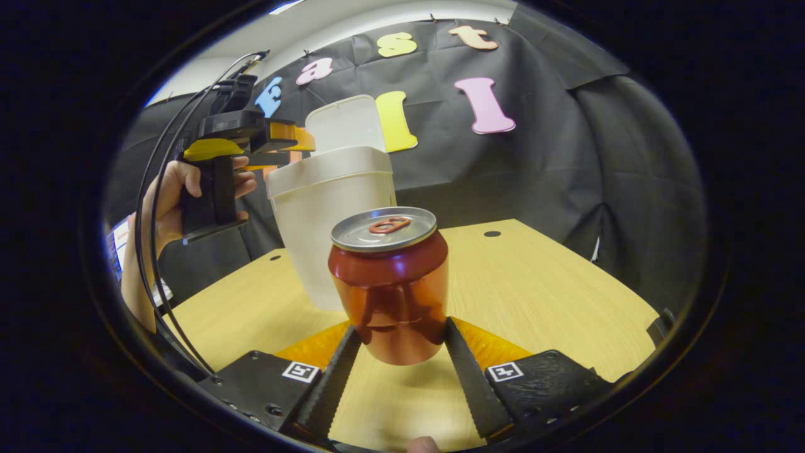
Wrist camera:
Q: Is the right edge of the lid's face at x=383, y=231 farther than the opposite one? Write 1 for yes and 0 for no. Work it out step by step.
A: Normal (right, down, forward): (-0.11, -0.91, -0.41)
Result: 0
